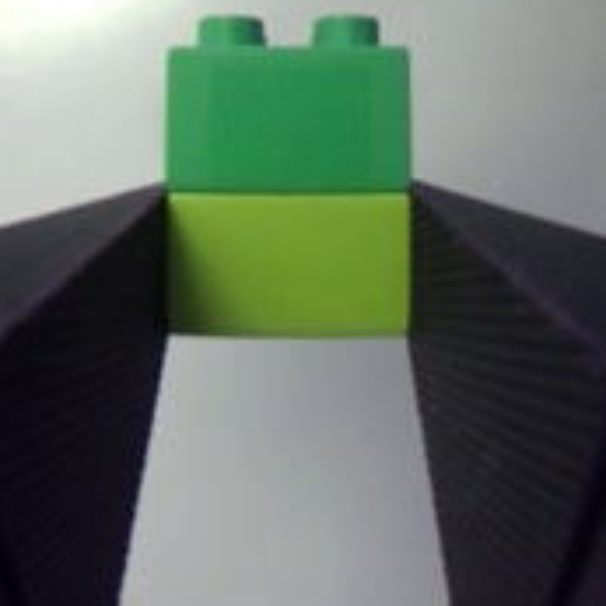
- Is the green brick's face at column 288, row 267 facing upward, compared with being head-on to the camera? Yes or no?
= no
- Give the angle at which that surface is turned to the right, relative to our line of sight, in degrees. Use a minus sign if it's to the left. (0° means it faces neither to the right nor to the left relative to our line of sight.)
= -1
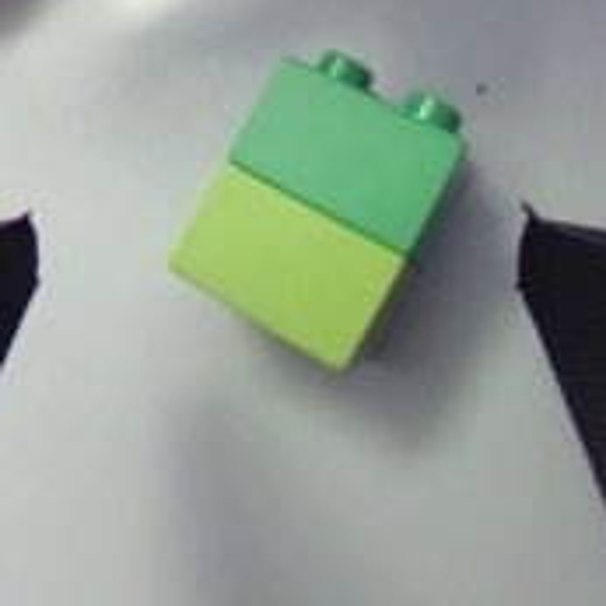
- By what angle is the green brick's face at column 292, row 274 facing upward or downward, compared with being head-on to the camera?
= 3° up
